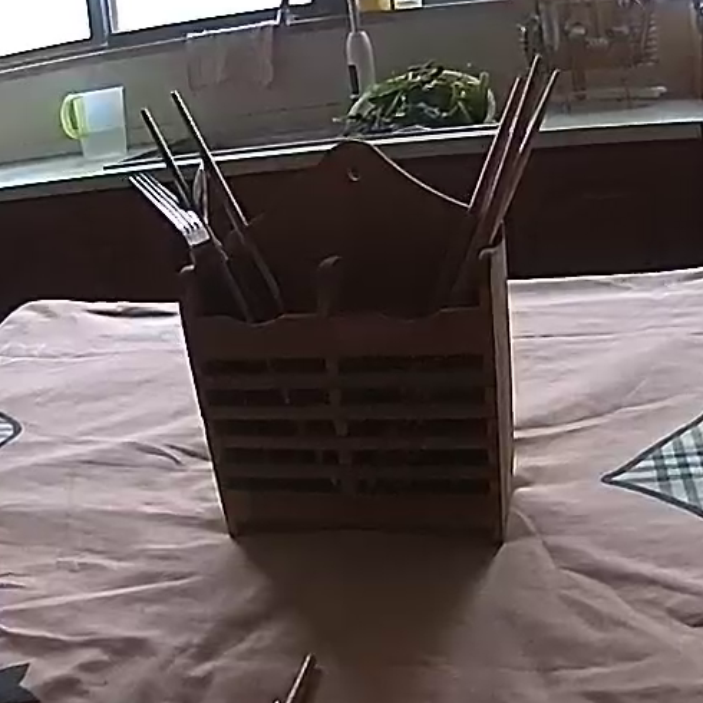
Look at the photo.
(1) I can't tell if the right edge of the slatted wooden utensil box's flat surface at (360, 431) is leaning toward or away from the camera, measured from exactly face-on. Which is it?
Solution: Toward.
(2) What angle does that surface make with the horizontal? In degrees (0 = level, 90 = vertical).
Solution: 90°.
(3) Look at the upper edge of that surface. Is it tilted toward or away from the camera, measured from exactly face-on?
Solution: Toward.
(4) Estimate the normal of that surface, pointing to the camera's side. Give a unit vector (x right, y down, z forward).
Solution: (-0.23, 0.36, -0.90)
